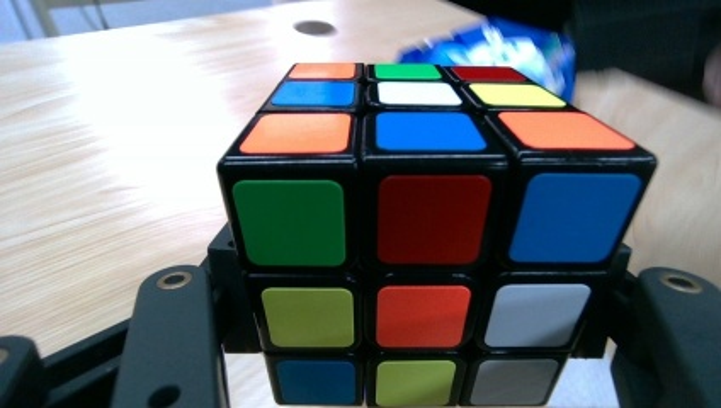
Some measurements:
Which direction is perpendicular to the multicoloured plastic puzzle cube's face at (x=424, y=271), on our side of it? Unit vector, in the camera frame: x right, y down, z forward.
[-0.01, 0.51, -0.86]
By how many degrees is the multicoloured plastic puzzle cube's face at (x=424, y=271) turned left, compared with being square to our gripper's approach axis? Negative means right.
1
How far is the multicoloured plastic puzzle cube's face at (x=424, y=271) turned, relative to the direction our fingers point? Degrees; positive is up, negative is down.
-13
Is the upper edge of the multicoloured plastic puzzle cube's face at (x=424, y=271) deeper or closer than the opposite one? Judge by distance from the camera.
Closer.
